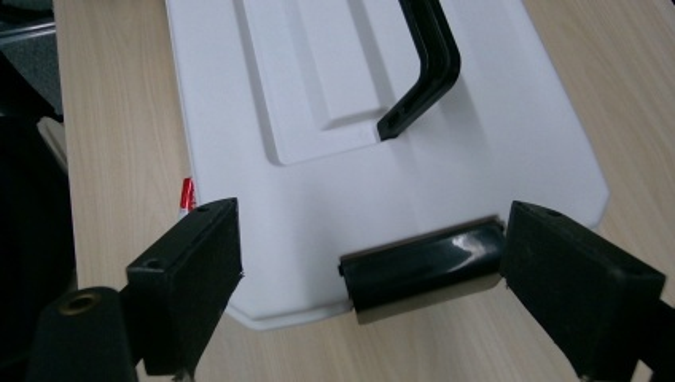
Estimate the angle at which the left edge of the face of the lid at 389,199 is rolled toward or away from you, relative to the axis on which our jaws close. away from me by 2°
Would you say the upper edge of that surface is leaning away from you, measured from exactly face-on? yep
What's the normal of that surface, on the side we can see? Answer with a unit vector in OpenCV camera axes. (-0.02, -0.27, -0.96)
